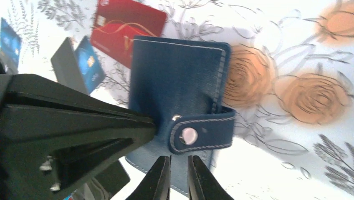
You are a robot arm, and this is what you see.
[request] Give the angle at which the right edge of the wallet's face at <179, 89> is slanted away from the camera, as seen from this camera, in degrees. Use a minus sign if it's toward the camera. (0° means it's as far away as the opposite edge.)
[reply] -33
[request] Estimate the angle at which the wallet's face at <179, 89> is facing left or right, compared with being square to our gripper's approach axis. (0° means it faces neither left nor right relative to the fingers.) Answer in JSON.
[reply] {"direction": "left", "degrees": 33}
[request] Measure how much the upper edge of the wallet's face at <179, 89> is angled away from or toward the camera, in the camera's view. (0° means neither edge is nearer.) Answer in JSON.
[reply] {"direction": "toward", "degrees": 5}
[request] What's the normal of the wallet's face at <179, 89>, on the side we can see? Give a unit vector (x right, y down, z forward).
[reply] [-0.56, 0.12, -0.82]
